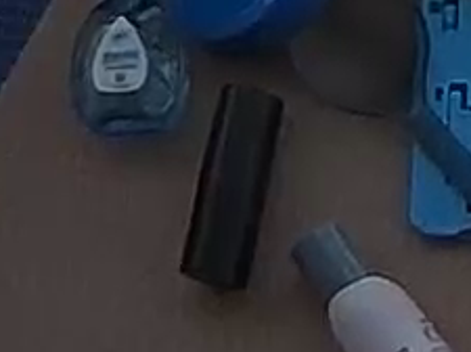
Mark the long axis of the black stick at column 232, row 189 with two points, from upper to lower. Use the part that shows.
column 256, row 88 and column 210, row 290
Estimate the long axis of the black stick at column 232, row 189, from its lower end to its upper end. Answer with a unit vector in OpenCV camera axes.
(0.24, -0.94, 0.24)
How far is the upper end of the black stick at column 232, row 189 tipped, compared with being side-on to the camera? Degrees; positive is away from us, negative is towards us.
13
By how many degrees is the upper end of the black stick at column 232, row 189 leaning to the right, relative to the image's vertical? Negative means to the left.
13
